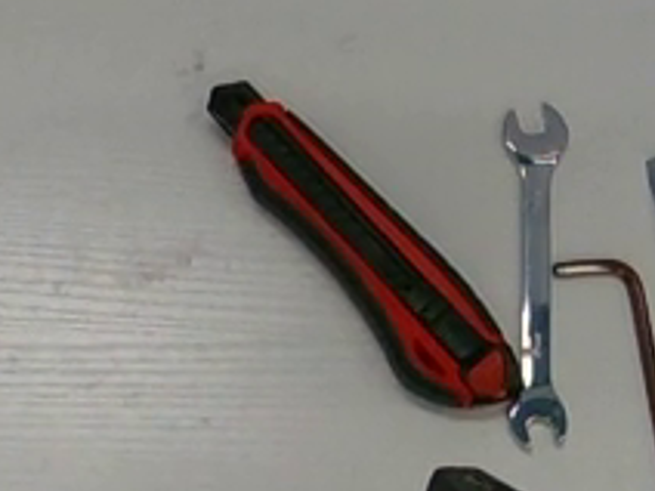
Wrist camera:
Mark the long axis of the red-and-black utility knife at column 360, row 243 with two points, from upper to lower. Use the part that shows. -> column 221, row 84 and column 500, row 405
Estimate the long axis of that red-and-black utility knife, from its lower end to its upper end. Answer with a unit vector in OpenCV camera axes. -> [-0.63, -0.74, 0.23]
